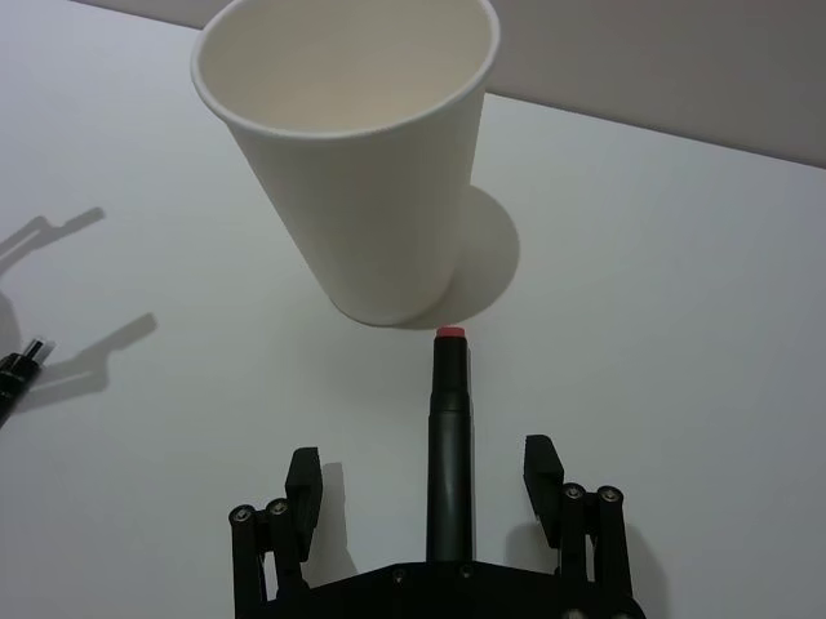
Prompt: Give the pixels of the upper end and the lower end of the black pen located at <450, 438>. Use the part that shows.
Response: <451, 326> and <448, 561>

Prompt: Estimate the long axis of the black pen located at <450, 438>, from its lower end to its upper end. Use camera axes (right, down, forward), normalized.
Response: (0.05, -0.88, 0.48)

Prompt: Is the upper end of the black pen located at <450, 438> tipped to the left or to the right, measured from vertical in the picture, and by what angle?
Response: to the right by 1 deg

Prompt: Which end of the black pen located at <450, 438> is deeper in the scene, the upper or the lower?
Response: the upper end

